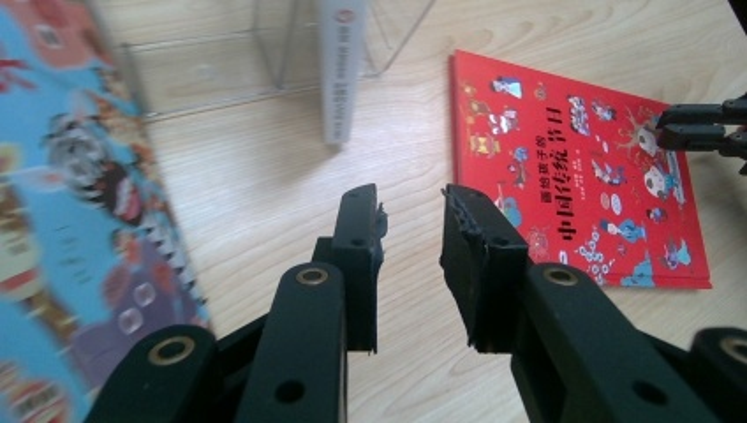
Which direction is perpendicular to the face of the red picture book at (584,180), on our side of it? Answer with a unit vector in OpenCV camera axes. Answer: [0.32, -0.22, -0.92]
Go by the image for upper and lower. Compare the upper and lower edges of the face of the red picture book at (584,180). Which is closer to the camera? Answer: the lower edge
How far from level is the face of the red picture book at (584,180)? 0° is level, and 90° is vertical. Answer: 0 degrees
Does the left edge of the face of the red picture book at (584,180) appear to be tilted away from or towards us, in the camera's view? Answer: towards us
